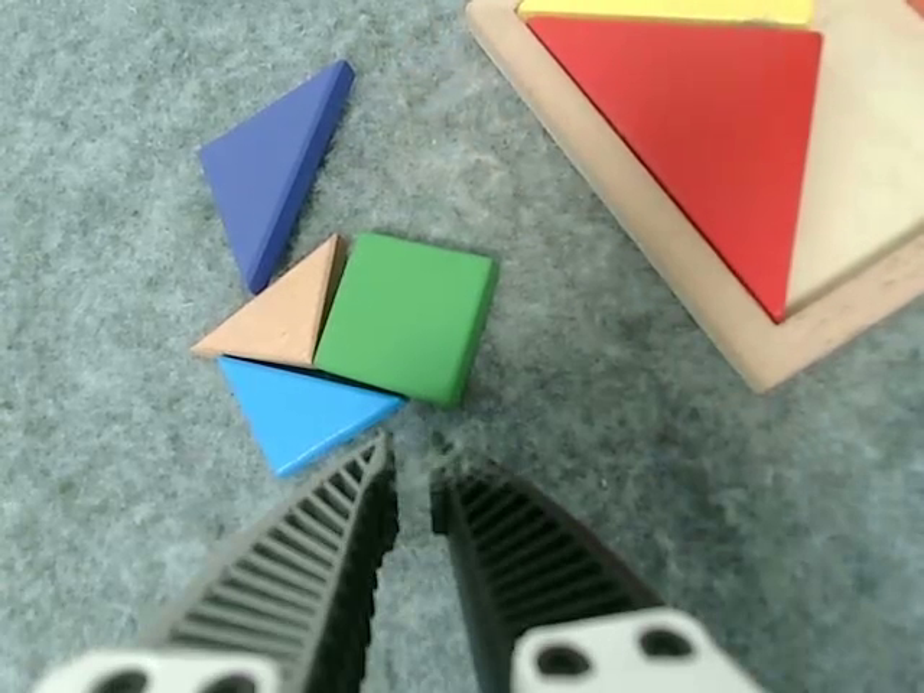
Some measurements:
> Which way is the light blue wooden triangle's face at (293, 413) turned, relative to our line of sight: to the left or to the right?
left
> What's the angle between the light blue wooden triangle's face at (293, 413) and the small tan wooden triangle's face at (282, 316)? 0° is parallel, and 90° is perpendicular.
4°
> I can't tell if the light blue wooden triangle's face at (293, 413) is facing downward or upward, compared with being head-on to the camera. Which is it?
up
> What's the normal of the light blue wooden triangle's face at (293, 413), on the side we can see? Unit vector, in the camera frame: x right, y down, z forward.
[-0.25, -0.25, -0.93]
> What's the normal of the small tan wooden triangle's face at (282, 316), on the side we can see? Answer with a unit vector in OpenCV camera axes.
[-0.30, -0.28, -0.91]
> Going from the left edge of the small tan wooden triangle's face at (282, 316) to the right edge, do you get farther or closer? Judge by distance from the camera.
closer
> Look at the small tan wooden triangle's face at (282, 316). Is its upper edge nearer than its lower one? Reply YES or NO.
NO
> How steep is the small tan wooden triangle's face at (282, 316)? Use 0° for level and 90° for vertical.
7°
